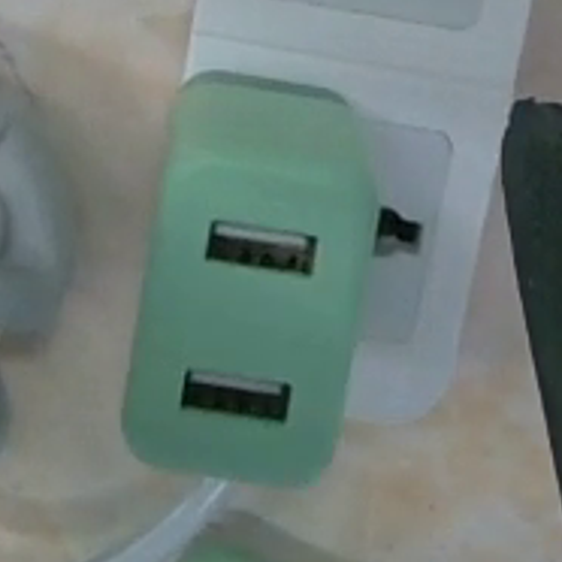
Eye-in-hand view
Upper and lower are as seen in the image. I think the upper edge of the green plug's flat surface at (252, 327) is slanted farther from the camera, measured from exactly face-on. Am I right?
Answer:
No
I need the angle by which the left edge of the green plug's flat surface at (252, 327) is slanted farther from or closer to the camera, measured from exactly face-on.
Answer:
0°
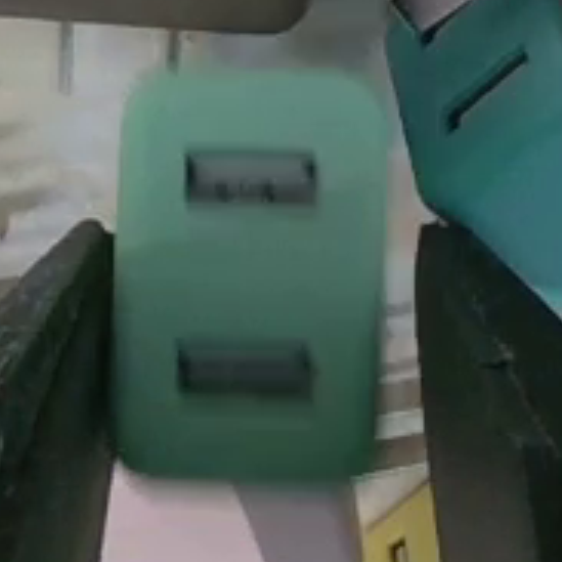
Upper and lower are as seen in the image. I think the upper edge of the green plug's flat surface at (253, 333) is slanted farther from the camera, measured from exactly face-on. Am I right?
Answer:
No
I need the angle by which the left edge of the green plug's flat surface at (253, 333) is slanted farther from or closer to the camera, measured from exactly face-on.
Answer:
0°
